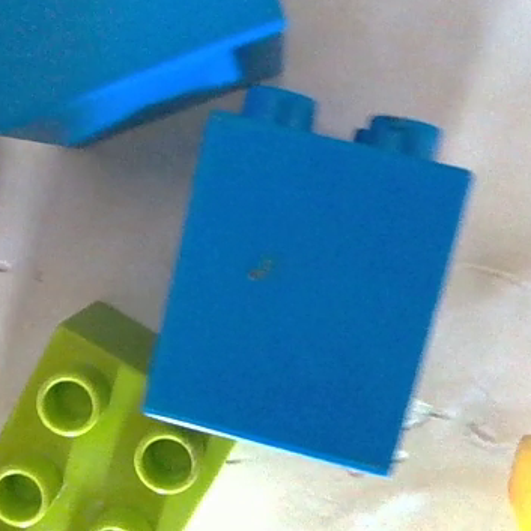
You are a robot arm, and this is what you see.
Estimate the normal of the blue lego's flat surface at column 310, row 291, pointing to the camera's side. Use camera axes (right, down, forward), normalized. [-0.03, 0.12, -0.99]
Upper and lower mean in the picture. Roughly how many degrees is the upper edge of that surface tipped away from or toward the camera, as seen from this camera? 9° toward the camera.
